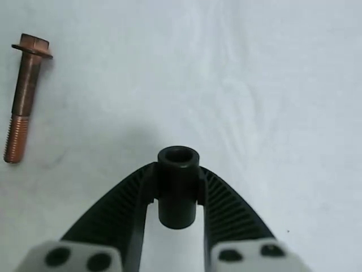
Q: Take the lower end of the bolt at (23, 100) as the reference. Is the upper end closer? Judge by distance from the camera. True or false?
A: True
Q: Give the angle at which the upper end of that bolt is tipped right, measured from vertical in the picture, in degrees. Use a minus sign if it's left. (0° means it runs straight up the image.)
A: 11
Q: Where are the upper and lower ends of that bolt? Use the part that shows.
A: (35, 37) and (11, 163)
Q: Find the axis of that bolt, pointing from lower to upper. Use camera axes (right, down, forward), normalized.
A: x=0.27, y=-0.95, z=-0.15
